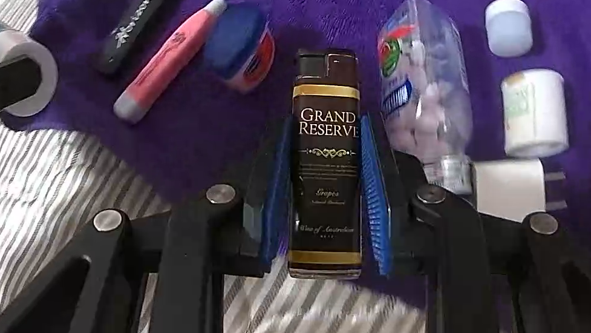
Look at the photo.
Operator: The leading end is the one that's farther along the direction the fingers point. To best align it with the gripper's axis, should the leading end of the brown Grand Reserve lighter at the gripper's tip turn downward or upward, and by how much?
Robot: Turn it down by 45 degrees
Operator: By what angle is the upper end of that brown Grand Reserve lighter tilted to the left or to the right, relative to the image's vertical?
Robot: Left by 1 degree
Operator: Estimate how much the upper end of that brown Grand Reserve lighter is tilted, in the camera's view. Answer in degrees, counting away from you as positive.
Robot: 10
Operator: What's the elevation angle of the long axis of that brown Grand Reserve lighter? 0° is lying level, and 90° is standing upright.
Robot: 1 degree
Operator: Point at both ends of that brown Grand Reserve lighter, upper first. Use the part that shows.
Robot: [325, 49] and [327, 279]
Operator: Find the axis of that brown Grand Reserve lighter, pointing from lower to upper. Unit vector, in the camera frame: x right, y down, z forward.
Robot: [0.02, -0.99, 0.16]
